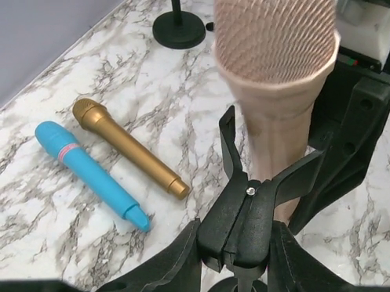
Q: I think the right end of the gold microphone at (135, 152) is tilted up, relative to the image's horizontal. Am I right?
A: no
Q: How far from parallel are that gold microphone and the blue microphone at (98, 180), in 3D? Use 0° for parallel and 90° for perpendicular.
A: 1 degree
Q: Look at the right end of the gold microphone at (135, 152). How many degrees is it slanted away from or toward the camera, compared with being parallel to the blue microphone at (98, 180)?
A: 0 degrees
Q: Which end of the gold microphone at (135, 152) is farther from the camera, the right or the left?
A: left
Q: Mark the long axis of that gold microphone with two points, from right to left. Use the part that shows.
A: (187, 195) and (76, 102)
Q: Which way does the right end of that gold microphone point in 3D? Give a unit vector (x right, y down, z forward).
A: (0.72, 0.57, -0.40)
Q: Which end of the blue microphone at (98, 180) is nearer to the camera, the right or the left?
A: right
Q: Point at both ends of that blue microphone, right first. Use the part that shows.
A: (150, 228) and (38, 125)
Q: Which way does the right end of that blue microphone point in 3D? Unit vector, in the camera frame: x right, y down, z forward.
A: (0.71, 0.58, -0.40)
